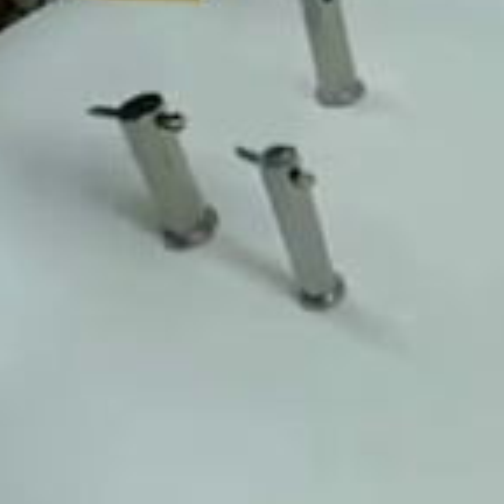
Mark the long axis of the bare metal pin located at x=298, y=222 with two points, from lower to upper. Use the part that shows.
x=325, y=306 and x=272, y=138
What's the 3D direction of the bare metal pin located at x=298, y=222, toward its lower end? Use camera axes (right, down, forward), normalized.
[0.27, 0.73, 0.63]
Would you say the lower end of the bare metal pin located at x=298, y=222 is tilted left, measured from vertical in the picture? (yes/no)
No
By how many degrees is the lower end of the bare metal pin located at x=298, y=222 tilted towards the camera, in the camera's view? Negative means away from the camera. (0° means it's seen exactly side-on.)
-38
